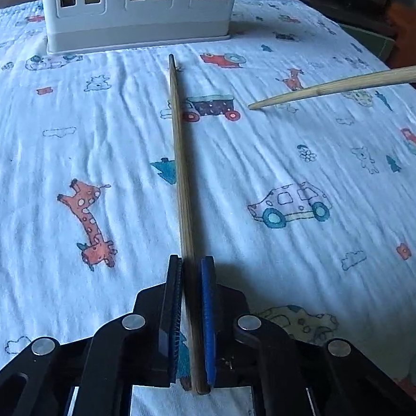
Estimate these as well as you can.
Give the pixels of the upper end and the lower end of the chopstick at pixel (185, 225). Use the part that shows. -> (172, 54) and (201, 394)
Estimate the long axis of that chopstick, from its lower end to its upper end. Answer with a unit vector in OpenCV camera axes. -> x=-0.11, y=-0.85, z=0.52
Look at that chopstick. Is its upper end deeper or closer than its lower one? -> deeper
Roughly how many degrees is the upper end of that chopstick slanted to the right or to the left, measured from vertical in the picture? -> 5° to the left
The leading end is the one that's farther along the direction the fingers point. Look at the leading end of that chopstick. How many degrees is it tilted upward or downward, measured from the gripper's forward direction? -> 40° upward
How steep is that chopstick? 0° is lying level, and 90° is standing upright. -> 1°
